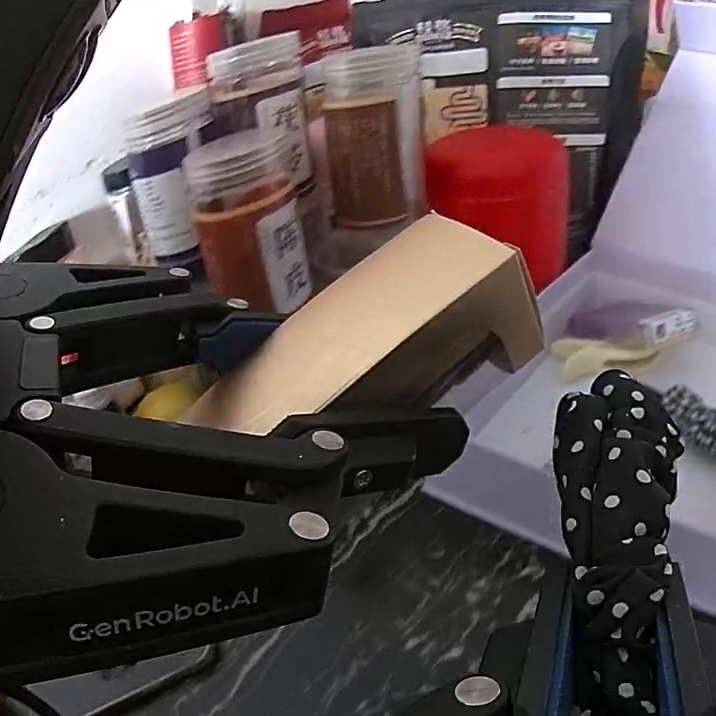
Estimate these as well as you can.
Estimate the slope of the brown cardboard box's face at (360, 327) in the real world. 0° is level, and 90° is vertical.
19 degrees
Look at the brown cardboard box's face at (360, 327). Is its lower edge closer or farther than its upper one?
closer
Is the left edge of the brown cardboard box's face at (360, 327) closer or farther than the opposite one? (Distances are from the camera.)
farther
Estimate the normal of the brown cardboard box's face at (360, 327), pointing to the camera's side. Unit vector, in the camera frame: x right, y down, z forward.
x=-0.50, y=-0.63, z=-0.60
